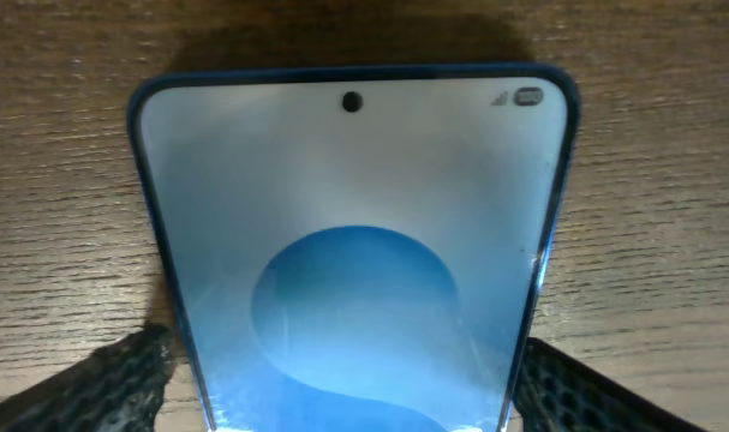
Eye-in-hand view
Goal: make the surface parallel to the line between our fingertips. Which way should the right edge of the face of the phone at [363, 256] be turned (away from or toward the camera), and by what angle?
turn it toward the camera by 1°
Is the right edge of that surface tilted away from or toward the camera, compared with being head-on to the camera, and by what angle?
away by 4°
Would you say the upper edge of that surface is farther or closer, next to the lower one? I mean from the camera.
closer
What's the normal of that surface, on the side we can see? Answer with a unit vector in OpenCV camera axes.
[0.06, 0.41, -0.91]
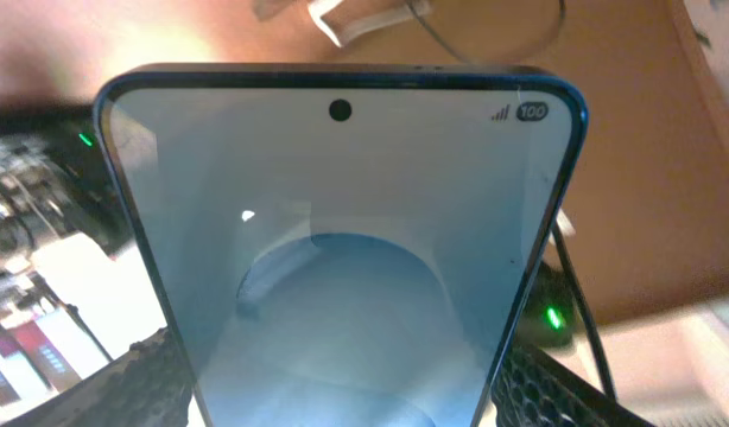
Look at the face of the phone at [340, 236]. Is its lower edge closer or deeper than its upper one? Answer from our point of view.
deeper
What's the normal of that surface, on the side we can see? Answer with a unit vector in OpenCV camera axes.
[0.02, 0.52, -0.85]
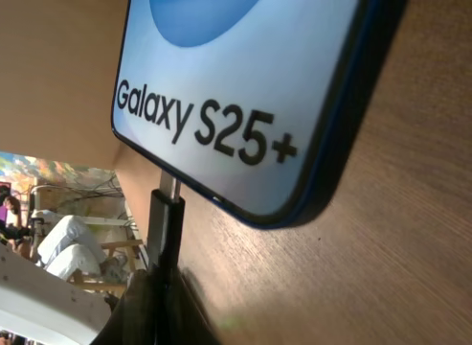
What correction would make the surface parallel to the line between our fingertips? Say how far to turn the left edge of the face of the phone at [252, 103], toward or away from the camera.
turn it toward the camera by 55°
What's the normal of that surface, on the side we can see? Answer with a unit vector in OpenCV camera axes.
[-0.67, -0.05, -0.74]
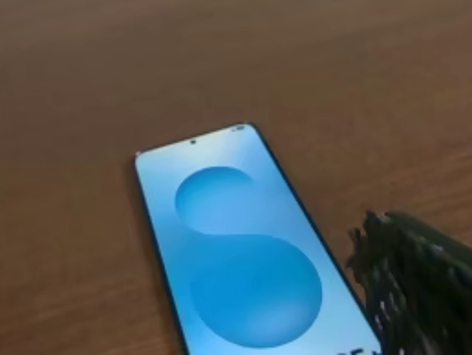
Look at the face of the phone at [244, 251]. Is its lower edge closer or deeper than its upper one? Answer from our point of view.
closer
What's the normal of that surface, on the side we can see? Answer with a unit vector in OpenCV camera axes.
[-0.10, -0.69, -0.72]
